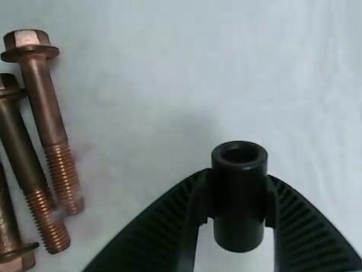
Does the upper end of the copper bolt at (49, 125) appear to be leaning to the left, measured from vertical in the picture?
yes
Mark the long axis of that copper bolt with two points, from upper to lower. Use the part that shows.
(23, 29) and (75, 214)
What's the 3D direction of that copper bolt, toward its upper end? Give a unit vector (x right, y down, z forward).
[-0.23, -0.97, -0.08]
